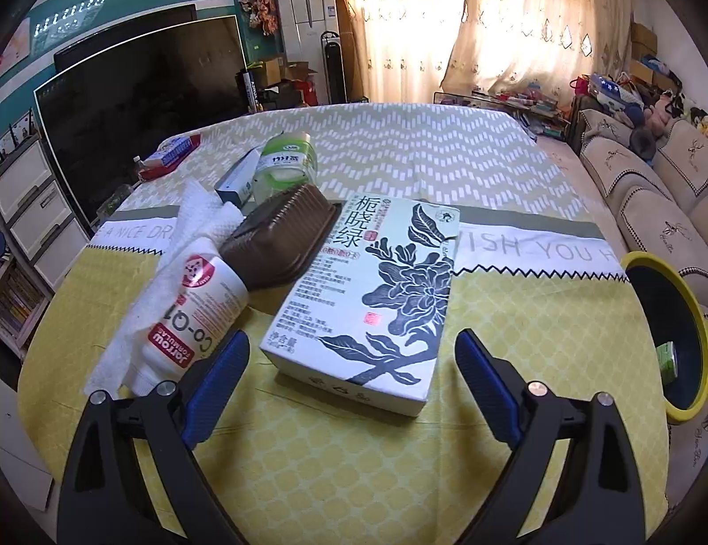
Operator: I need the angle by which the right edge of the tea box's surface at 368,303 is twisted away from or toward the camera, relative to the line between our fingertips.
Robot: Toward the camera by 5 degrees
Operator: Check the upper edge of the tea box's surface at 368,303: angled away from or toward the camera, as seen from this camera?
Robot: Away from the camera
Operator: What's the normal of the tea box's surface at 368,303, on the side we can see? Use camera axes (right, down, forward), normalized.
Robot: x=-0.08, y=-0.65, z=-0.76
